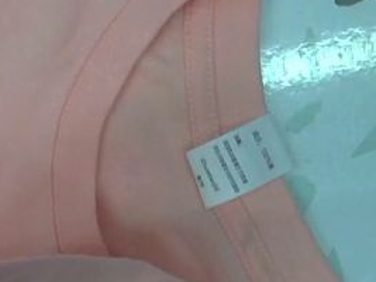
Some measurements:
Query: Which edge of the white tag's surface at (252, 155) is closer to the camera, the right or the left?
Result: left
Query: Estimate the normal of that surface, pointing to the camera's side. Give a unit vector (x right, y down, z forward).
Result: [0.23, -0.06, -0.97]
